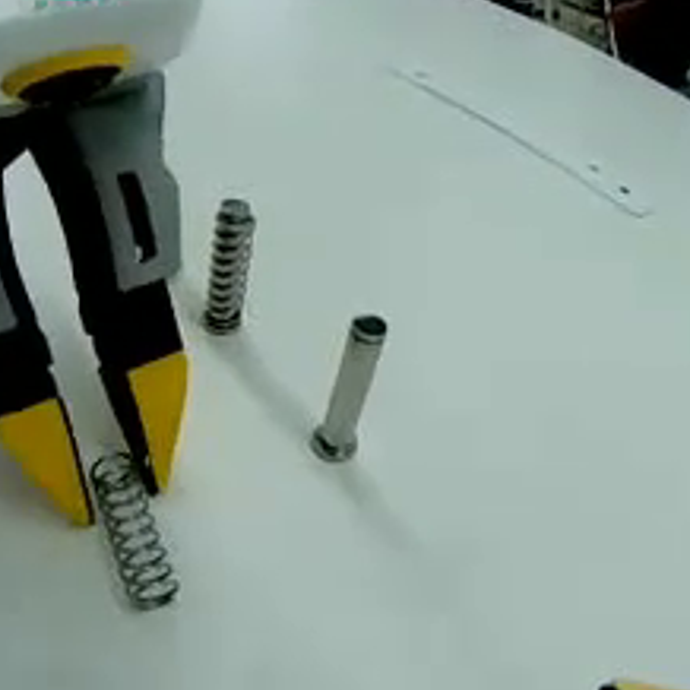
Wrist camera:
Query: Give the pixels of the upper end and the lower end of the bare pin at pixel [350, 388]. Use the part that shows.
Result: [372, 315] and [328, 460]
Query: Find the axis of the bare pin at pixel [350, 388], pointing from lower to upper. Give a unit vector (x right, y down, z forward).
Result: x=0.20, y=-0.73, z=-0.65
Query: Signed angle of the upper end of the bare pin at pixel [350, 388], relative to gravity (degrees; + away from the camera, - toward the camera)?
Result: -1
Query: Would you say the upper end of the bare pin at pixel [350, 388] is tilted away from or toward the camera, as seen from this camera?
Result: Toward
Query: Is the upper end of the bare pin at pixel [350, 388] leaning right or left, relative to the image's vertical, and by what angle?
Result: Right by 17°
